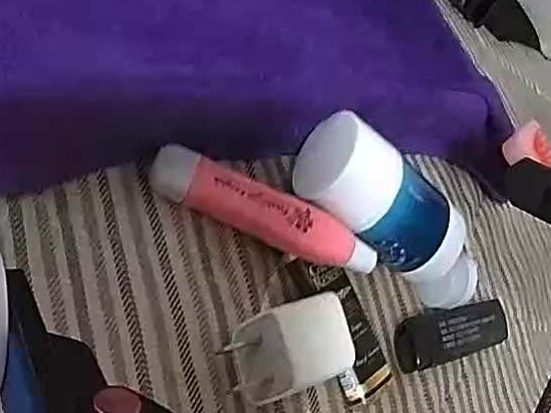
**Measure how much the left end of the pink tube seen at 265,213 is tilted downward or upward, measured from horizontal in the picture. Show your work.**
Ends: left 153,162; right 375,265
Result: 25° upward

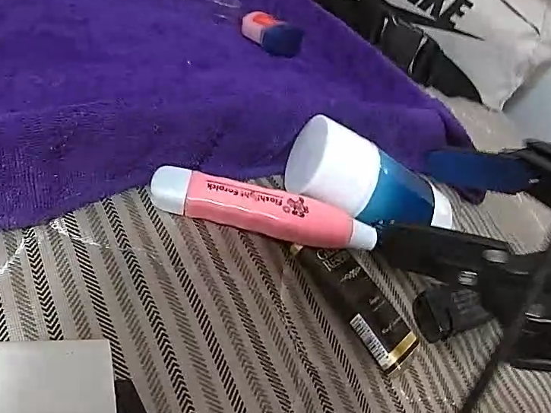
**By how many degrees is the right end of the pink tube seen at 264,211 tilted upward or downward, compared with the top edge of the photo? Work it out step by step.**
Ends: right 376,242; left 150,186
Result: 14° downward

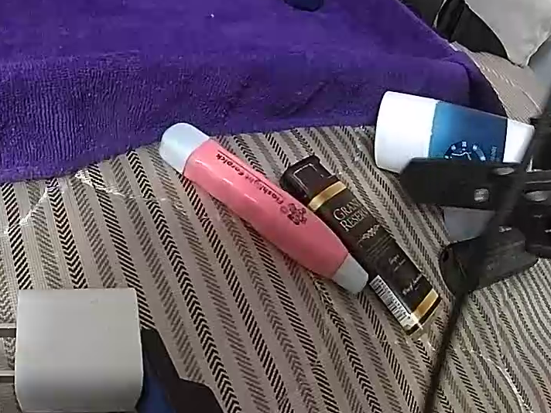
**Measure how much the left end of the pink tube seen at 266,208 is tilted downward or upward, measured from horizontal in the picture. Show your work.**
Ends: left 164,133; right 363,288
Result: 38° upward

